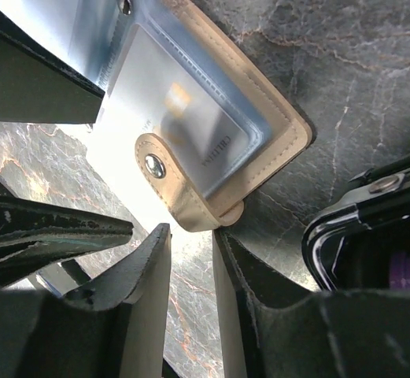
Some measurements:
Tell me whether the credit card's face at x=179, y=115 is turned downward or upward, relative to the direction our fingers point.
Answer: Up
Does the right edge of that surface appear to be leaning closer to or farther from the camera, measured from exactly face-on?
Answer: Closer
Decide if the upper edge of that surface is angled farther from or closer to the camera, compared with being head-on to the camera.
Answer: Closer
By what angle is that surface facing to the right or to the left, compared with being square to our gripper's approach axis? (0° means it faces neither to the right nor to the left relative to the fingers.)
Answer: 37° left
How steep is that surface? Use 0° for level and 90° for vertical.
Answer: 9°
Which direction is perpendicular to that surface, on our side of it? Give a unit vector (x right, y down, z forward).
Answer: (-0.54, 0.34, -0.77)
